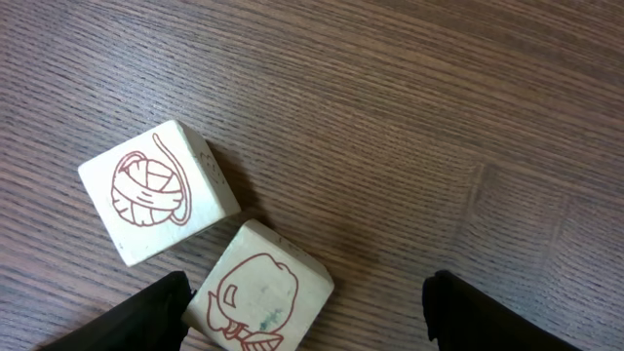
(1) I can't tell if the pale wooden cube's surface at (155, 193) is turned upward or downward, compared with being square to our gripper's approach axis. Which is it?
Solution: Up.
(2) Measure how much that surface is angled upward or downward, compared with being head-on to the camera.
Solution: Up by 1°.
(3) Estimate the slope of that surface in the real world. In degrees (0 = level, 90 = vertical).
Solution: 1°.
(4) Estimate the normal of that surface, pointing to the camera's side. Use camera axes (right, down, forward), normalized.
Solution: x=0.06, y=-0.06, z=-1.00
